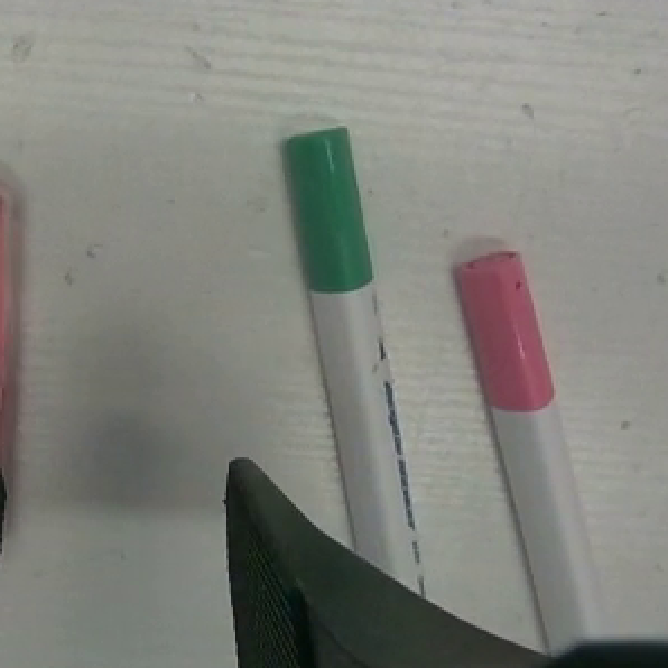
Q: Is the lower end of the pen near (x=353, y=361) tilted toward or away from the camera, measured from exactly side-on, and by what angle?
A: Away by 15 degrees.
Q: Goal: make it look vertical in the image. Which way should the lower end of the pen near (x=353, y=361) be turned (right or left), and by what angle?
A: Turn it left by 10 degrees.
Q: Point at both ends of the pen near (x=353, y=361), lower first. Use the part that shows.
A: (x=395, y=593) and (x=311, y=132)
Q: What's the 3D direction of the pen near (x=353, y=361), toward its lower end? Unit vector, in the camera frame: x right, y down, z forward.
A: (0.18, 0.96, 0.21)
